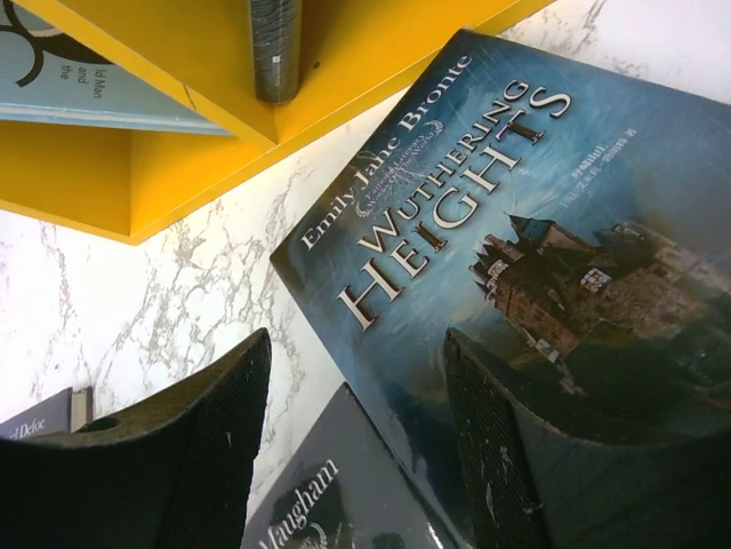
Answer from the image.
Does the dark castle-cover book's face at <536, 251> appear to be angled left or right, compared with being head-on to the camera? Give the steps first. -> Normal (right, down, forward): x=-0.56, y=-0.34, z=-0.75
Result: left
